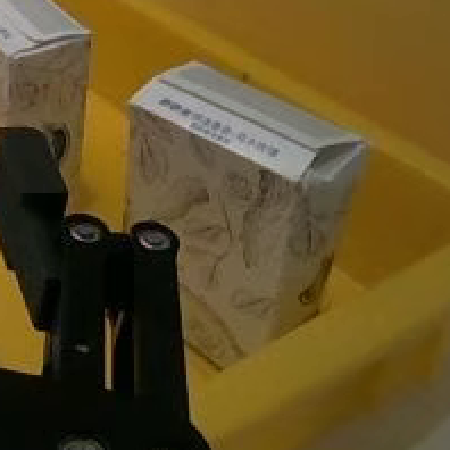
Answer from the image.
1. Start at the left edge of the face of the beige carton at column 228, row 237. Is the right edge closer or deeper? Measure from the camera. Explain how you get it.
Normal (right, down, forward): (-0.63, 0.50, -0.60)
Result: Closer
